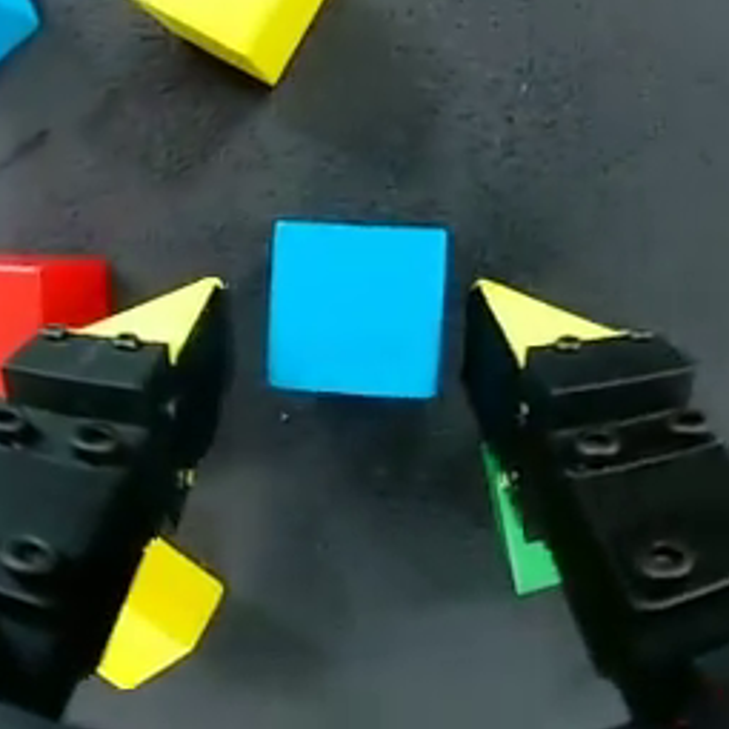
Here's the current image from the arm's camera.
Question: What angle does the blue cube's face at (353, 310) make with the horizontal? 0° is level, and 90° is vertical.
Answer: 3 degrees.

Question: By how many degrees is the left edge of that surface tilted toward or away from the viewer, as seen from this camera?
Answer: Away by 5 degrees.

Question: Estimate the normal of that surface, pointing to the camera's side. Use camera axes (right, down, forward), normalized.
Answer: (-0.07, 0.20, -0.98)

